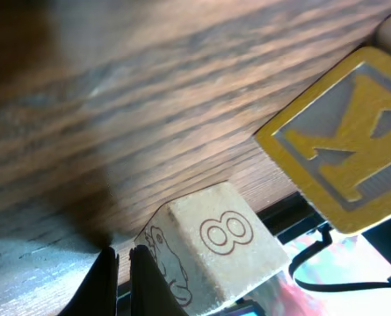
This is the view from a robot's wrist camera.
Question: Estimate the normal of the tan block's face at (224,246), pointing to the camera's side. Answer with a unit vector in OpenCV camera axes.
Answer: x=0.40, y=-0.58, z=-0.71

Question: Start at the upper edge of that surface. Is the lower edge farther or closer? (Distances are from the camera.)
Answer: closer

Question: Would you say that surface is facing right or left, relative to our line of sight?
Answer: right

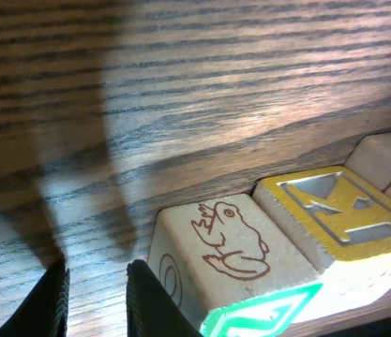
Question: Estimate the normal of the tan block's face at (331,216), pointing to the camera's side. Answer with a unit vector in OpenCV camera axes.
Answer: x=0.19, y=-0.77, z=-0.61

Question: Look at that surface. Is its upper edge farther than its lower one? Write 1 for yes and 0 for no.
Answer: 1

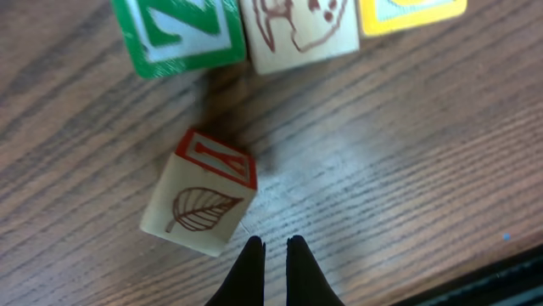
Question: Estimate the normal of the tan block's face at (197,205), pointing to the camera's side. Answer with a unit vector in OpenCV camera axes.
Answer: x=0.16, y=0.17, z=-0.97

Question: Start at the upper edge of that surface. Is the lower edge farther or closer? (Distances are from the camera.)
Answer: farther

